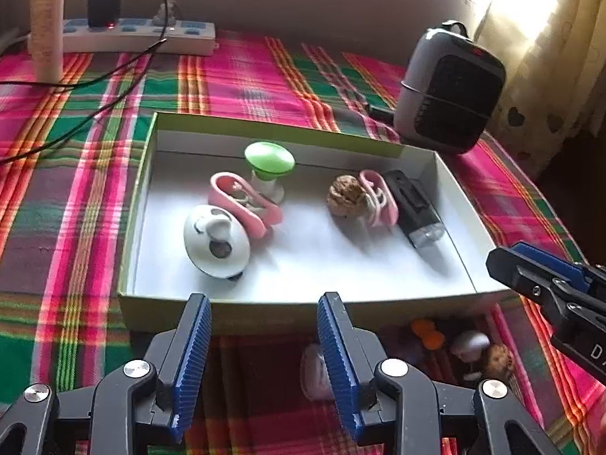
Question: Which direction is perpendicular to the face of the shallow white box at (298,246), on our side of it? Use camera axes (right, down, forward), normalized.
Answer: [0.30, -0.64, -0.70]

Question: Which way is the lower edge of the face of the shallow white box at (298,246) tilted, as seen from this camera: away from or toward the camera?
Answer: toward the camera

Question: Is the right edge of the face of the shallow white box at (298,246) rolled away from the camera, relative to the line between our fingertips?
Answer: yes

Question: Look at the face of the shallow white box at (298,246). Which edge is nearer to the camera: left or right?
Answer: the left edge

